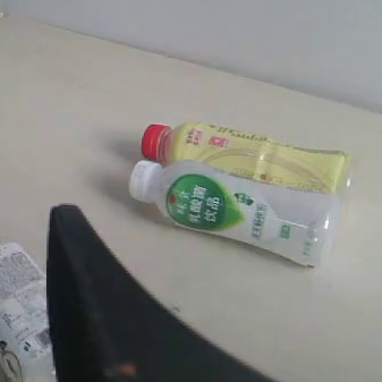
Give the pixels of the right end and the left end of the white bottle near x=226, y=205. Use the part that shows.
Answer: x=333, y=239 and x=132, y=175
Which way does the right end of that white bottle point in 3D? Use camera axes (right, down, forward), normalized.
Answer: x=0.92, y=0.27, z=-0.29
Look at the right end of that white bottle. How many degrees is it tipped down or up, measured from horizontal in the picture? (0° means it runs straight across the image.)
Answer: 18° down
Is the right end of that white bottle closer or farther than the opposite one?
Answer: closer
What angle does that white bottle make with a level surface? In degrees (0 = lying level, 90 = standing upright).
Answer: 0°
